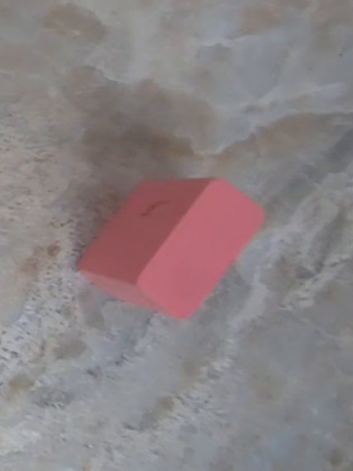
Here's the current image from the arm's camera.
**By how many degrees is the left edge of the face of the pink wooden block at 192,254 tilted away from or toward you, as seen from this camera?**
31° toward me

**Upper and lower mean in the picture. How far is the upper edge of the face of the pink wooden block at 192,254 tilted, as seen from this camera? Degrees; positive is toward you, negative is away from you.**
6

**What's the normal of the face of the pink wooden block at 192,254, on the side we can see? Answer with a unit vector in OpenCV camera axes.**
(0.50, 0.07, -0.86)

